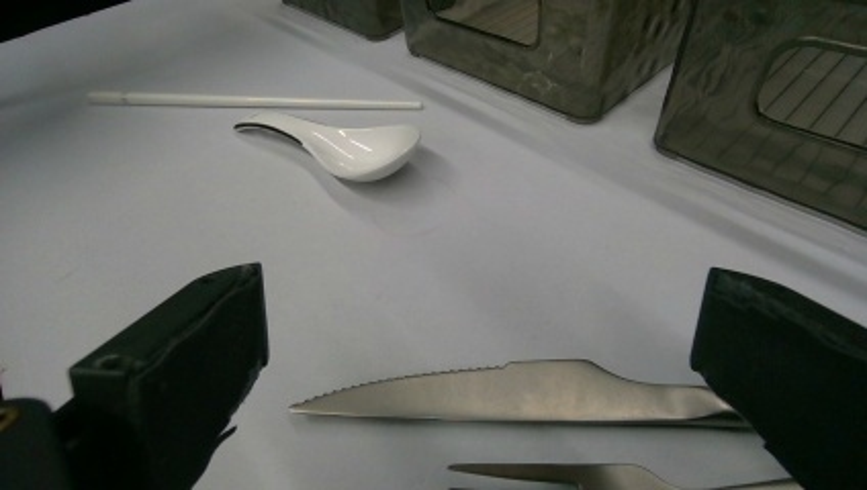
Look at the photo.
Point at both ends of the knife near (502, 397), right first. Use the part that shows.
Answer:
(741, 397) and (292, 396)
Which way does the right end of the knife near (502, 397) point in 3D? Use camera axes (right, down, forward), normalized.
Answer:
(0.99, -0.05, -0.14)
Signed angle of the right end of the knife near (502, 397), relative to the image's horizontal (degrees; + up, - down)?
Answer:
0
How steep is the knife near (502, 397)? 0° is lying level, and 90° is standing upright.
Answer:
1°.
